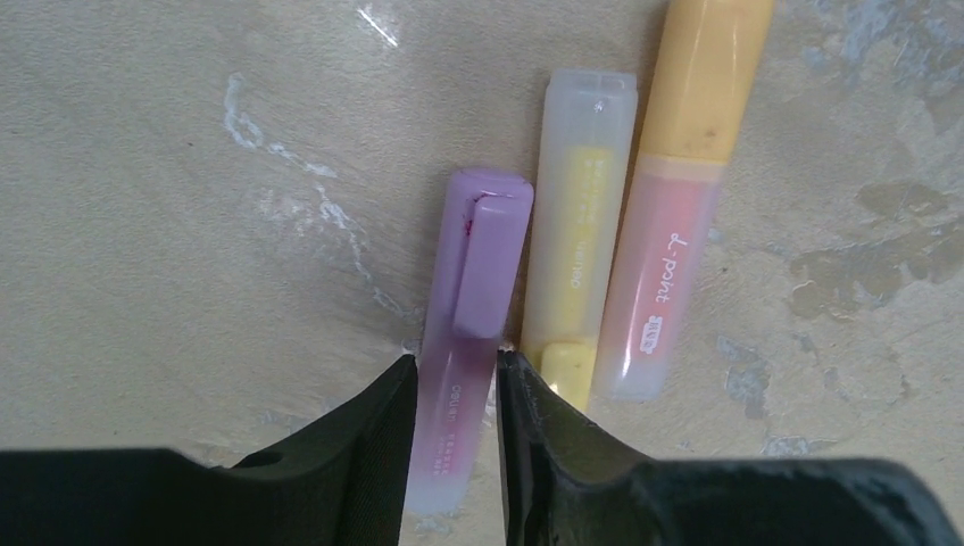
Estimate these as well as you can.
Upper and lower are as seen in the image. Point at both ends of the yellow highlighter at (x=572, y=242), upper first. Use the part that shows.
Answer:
(x=595, y=70) and (x=550, y=404)
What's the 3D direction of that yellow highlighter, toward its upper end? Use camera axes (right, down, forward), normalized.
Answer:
x=0.07, y=-0.94, z=-0.33
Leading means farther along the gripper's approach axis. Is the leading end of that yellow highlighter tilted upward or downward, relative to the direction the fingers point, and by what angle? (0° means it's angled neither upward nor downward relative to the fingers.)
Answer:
Up by 61°.
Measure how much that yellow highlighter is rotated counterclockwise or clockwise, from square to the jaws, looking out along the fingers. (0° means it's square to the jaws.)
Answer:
CW by 4°.
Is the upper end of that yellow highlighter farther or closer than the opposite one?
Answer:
Closer.
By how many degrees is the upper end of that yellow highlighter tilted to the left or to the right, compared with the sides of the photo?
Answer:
Right by 8°.
